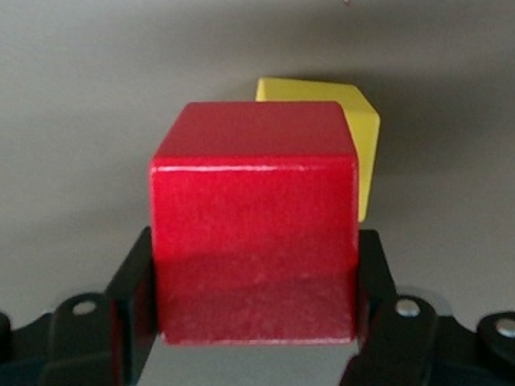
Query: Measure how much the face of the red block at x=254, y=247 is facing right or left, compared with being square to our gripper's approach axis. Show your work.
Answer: Normal (right, down, forward): x=-0.04, y=0.37, z=-0.93
Fingers: x=0.06, y=-0.34, z=0.94
Result: 1° right
